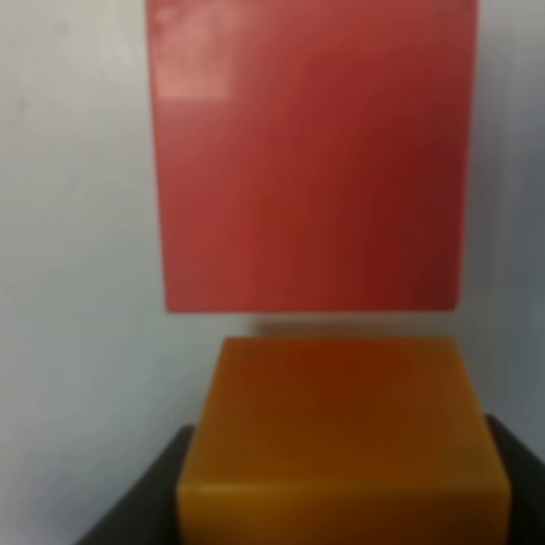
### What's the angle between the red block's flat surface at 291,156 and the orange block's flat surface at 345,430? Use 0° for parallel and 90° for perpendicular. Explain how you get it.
Normal (right, down, forward): x=-0.03, y=0.27, z=-0.96
Other normal: x=-0.02, y=-0.89, z=-0.45
Result: 79 degrees

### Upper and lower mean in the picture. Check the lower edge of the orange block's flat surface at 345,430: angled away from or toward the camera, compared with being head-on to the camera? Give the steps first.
Normal (right, down, forward): x=-0.02, y=-0.89, z=-0.45
Result: toward

